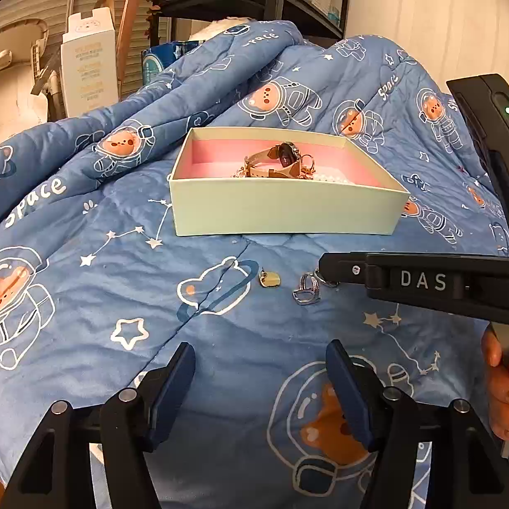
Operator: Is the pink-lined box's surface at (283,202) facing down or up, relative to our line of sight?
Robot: Down
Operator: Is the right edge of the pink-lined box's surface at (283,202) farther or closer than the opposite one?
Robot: Farther
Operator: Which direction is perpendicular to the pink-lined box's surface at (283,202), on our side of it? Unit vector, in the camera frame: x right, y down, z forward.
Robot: x=0.12, y=0.68, z=-0.73
